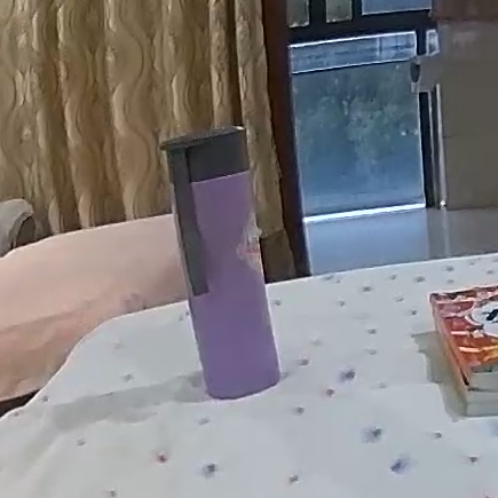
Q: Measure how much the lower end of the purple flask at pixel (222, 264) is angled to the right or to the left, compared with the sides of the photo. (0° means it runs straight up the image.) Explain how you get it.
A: Ends: lower (248, 396); upper (205, 131)
Result: 9 degrees to the right.
